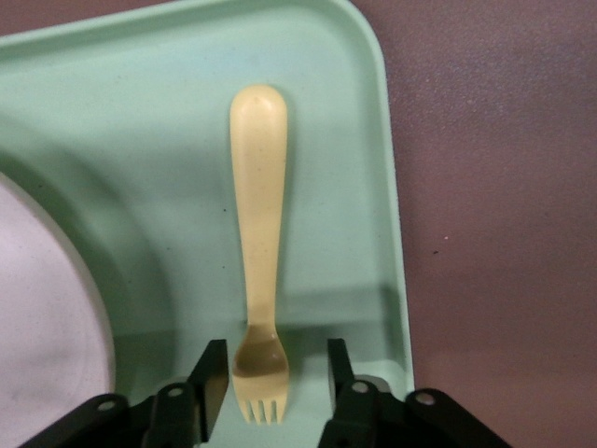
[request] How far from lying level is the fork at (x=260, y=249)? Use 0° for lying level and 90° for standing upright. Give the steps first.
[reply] Ends: lower (x=264, y=423); upper (x=257, y=85)
Axis, upper to lower (right, down, forward): (-0.01, 0.97, 0.23)
Up: (-0.04, 0.26, -0.96)
Result: 2°.
